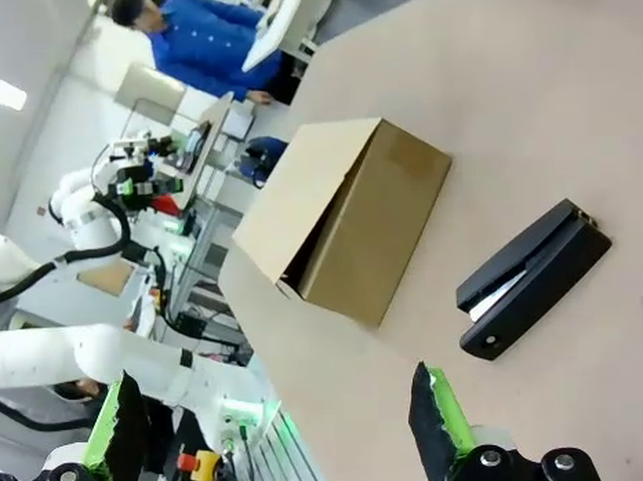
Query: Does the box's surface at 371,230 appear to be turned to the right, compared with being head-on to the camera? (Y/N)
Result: Y
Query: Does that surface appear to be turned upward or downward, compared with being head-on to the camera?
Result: down
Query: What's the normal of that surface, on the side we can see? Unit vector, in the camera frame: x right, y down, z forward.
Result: (0.32, 0.19, -0.93)
